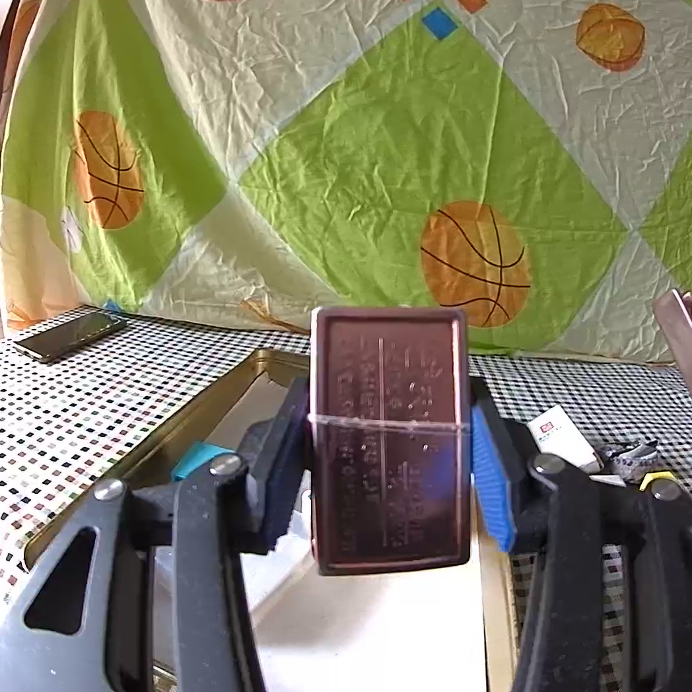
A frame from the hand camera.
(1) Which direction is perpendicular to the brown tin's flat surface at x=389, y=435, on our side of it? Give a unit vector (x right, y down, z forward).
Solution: [0.01, -0.16, -0.99]
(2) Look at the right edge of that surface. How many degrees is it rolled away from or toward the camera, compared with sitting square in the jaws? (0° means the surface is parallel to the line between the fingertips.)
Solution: 6 degrees away.
